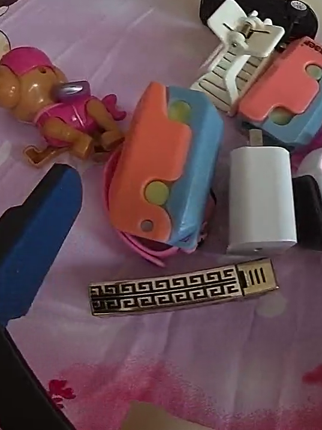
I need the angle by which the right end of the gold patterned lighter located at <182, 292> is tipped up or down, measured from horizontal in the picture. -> 8 degrees up
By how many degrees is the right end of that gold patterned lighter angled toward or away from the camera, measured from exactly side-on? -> 0 degrees
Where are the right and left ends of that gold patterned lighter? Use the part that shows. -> <275, 274> and <88, 300>
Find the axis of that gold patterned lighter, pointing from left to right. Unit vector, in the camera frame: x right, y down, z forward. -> [0.99, -0.14, -0.03]
